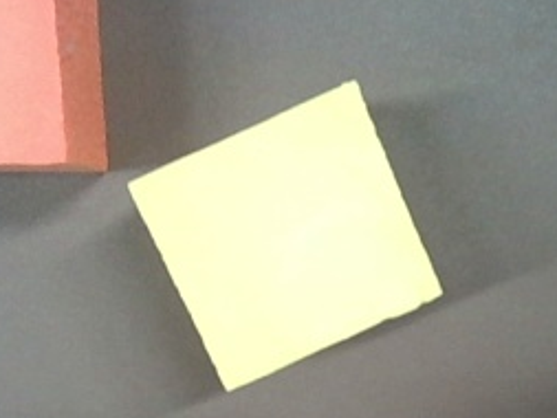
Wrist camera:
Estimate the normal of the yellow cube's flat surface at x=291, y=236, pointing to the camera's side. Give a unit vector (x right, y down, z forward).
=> (0.01, 0.03, -1.00)
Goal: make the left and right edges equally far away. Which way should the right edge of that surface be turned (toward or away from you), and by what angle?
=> Turn it toward me by 2°.
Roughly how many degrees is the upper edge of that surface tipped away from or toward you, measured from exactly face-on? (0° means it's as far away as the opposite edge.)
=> Toward me by 3°.
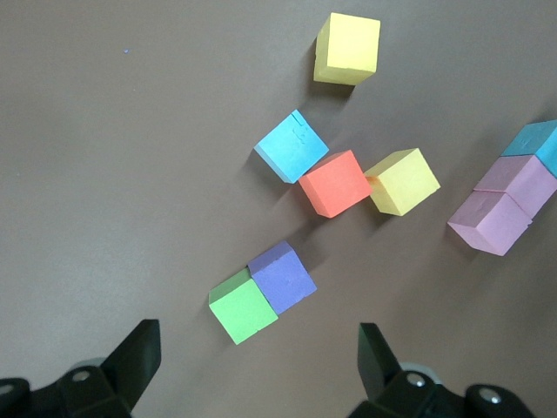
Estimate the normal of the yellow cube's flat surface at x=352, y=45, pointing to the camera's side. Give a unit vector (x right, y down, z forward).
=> (0.15, 0.09, -0.99)
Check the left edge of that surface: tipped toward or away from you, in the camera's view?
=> Toward me.
